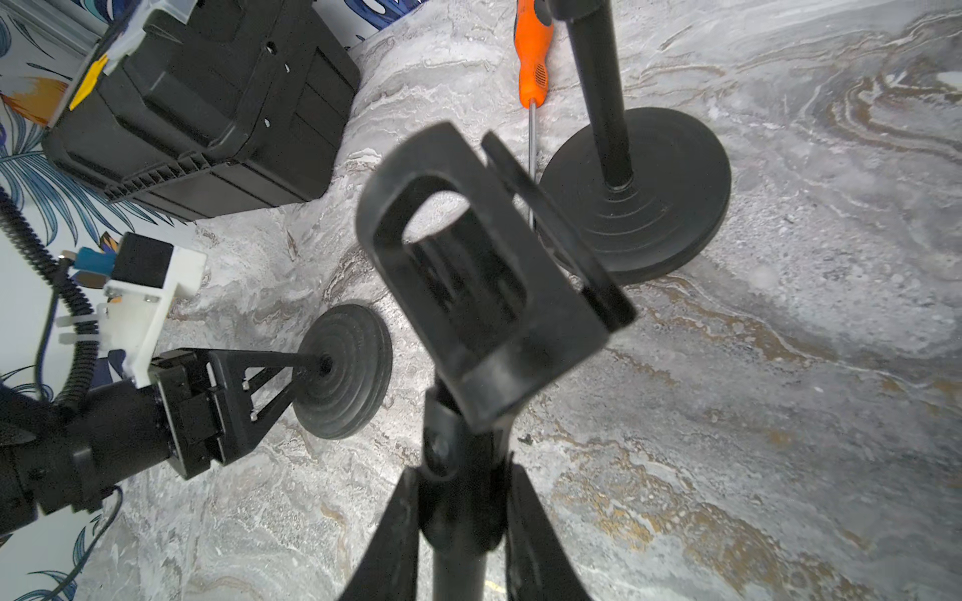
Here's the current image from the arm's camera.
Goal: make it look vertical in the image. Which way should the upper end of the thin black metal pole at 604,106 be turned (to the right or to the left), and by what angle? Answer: turn it 10° right
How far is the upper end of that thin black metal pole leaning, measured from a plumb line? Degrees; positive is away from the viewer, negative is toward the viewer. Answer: -5
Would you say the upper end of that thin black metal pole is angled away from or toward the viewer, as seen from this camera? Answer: toward
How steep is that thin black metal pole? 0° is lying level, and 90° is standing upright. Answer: 85°
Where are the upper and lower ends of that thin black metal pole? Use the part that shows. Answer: 587,9 and 619,189
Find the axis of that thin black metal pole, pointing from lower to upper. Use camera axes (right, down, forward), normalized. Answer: (-0.44, -0.23, -0.87)
